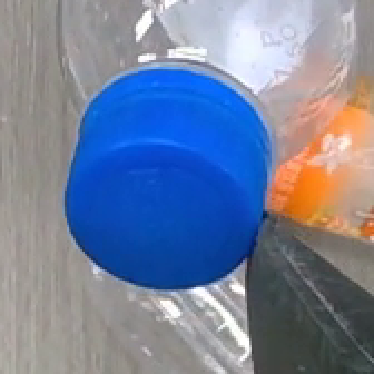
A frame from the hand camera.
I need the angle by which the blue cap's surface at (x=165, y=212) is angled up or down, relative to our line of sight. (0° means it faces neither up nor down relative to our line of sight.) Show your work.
Normal (right, down, forward): x=-0.05, y=0.51, z=-0.86
Result: 33° down
